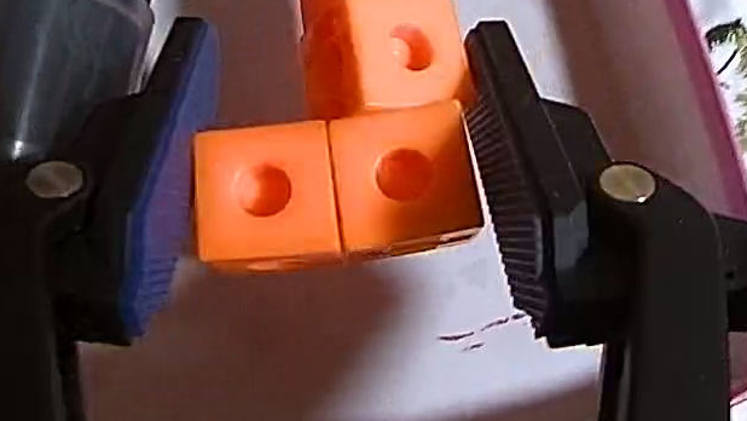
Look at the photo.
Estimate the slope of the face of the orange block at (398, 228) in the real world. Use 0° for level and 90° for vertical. 12 degrees
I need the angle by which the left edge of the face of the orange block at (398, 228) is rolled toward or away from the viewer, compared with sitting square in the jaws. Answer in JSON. {"direction": "toward", "degrees": 7}
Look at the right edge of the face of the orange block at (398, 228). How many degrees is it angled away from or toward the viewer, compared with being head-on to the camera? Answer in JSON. {"direction": "away", "degrees": 13}
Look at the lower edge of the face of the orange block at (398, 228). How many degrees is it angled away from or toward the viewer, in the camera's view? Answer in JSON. {"direction": "none", "degrees": 0}
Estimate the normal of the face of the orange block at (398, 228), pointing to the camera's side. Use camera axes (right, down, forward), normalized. (0.19, -0.01, -0.98)
